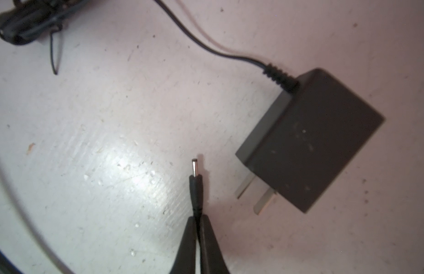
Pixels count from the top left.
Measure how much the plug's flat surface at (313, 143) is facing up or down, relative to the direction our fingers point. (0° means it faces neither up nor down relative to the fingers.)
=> 22 degrees up
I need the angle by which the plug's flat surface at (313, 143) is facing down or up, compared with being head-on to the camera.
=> 8 degrees down
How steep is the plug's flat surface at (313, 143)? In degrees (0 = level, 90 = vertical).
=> 0 degrees
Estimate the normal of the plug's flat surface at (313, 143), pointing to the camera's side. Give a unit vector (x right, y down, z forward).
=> (0.01, 0.09, -1.00)
